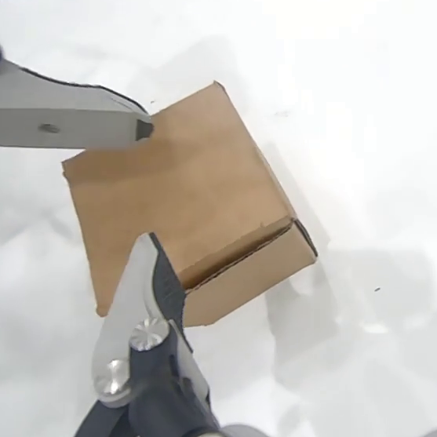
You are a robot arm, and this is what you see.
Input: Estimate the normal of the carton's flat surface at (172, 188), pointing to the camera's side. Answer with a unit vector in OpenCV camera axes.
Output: (-0.38, -0.32, -0.87)
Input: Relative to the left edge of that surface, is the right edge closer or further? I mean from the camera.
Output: Closer
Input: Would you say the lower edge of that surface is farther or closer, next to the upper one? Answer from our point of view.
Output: Closer
